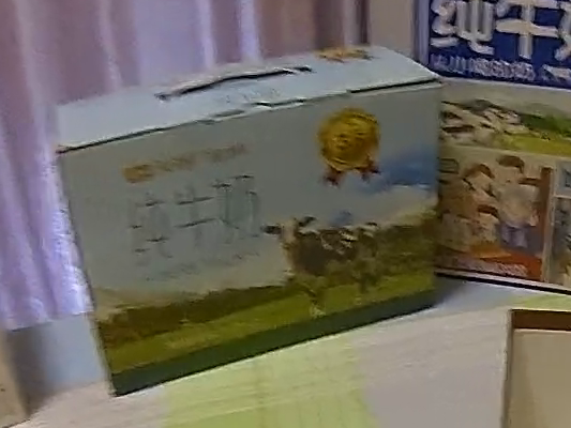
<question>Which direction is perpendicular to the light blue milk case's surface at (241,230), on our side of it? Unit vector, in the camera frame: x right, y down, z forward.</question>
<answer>x=0.29, y=0.37, z=-0.88</answer>
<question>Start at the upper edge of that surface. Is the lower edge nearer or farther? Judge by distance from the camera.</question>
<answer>farther</answer>
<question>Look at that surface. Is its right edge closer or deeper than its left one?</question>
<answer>deeper</answer>
